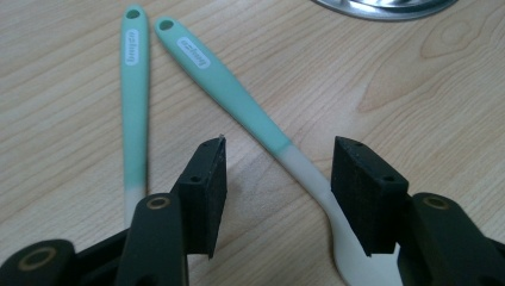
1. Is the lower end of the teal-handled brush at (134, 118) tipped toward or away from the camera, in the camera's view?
toward
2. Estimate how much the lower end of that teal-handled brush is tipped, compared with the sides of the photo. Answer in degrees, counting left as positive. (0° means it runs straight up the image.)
-1
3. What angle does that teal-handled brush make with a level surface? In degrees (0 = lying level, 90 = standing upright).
1°
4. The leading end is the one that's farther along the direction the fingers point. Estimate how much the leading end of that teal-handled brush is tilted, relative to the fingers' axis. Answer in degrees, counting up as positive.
53
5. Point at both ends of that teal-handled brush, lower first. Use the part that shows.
(136, 225) and (133, 4)
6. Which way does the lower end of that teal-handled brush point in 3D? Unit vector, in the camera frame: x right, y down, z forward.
x=0.16, y=0.94, z=-0.31
